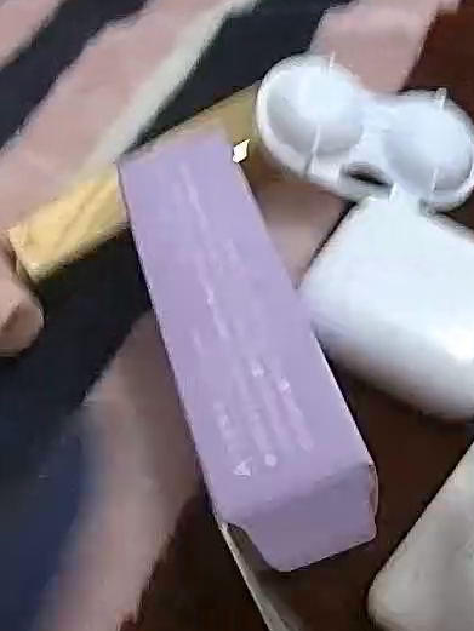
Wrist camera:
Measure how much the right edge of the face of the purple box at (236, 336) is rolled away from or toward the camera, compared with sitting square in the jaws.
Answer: 8° toward
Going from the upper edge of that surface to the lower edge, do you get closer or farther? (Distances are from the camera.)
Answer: closer
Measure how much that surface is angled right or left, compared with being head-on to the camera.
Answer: 13° left
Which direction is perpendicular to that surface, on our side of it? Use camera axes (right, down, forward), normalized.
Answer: x=-0.19, y=-0.57, z=-0.80
